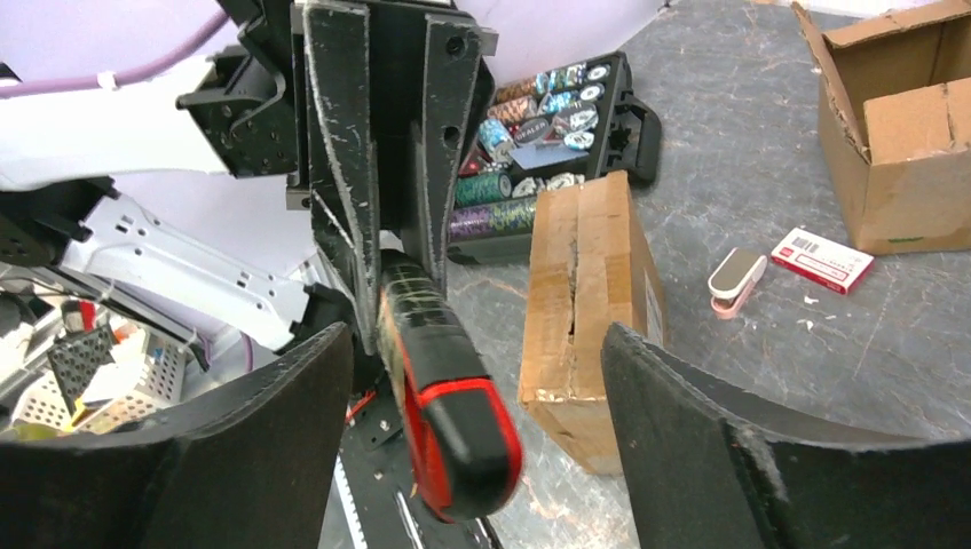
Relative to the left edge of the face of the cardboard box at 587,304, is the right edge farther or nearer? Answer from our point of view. nearer
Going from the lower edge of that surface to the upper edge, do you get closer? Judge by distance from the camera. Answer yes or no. no
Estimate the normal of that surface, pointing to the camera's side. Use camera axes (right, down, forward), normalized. x=-0.45, y=-0.56, z=-0.69
